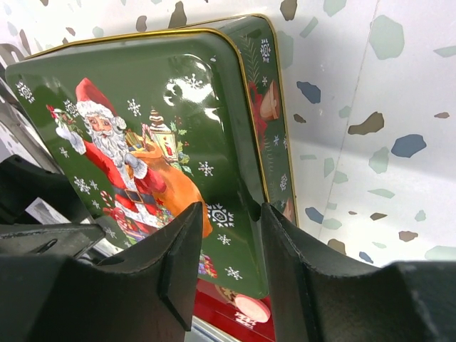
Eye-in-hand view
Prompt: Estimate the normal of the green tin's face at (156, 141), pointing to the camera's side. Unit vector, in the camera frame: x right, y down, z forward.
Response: x=-0.47, y=0.54, z=-0.69

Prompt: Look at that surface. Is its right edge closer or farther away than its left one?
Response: Closer

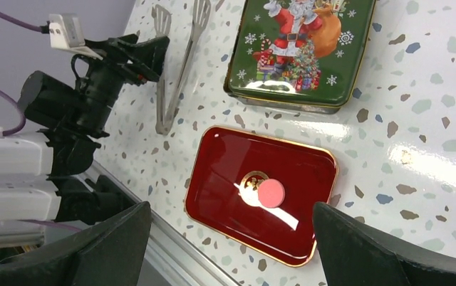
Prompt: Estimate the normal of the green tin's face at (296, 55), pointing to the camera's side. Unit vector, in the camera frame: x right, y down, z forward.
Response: x=-0.48, y=-0.17, z=-0.86

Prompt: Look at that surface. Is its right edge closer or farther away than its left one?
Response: Closer

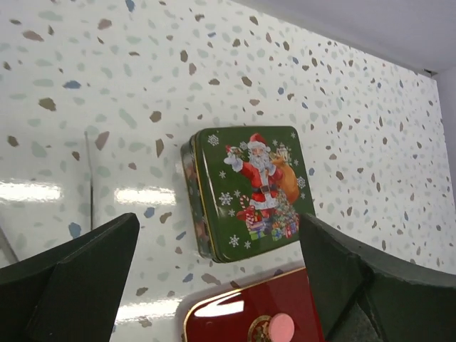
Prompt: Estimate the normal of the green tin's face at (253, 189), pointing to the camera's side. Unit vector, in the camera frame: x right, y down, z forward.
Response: x=0.47, y=-0.19, z=-0.87

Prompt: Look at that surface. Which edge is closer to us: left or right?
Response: The left edge

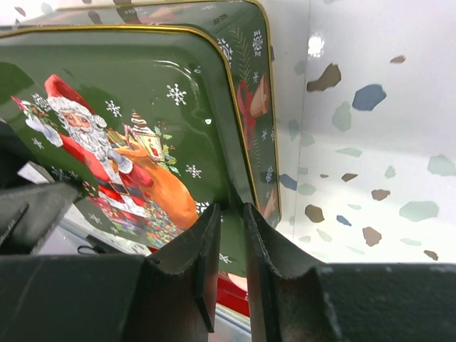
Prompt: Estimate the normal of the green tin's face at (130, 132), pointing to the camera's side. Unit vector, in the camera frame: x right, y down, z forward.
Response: x=-0.42, y=0.66, z=-0.62

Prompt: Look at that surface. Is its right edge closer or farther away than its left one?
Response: Closer

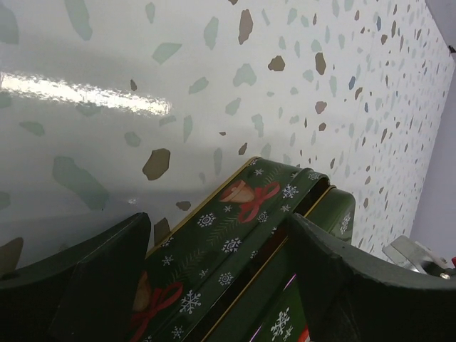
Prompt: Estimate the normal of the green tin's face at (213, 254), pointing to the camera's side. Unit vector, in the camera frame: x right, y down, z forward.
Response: x=-0.30, y=-0.78, z=-0.56

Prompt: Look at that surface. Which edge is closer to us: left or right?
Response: The right edge

